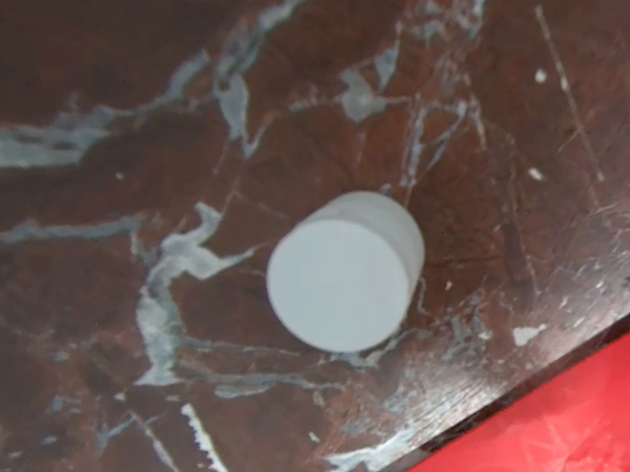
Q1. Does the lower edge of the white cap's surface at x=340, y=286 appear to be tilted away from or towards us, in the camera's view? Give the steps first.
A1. Normal (right, down, forward): [-0.31, 0.28, -0.91]
Result: away from us

